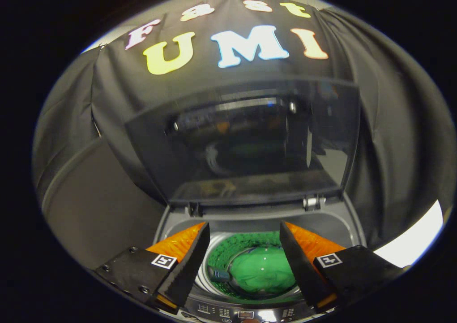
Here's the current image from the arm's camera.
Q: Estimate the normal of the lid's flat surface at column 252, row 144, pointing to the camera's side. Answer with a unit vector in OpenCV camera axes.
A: (-0.16, 0.51, -0.85)
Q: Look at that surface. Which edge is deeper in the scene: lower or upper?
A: The lower edge
